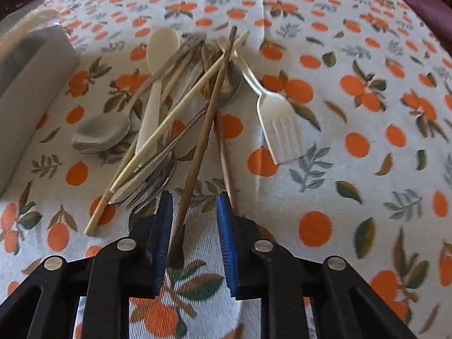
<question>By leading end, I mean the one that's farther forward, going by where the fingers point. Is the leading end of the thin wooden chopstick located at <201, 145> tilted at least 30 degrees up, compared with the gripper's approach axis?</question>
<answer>yep</answer>
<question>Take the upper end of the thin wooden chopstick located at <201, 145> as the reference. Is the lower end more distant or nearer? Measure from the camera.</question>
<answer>nearer</answer>
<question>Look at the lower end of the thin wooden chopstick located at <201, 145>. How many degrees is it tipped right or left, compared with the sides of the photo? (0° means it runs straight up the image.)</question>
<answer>16 degrees left</answer>
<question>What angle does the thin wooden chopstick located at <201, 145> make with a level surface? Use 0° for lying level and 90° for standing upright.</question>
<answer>4 degrees</answer>
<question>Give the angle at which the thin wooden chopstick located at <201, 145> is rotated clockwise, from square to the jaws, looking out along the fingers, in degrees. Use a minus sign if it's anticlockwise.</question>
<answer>20</answer>
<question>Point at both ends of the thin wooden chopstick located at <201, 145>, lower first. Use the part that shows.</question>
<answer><167, 264> and <234, 26></answer>
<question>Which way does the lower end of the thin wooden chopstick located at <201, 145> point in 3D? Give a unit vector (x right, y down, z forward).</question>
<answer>x=-0.20, y=0.91, z=-0.37</answer>
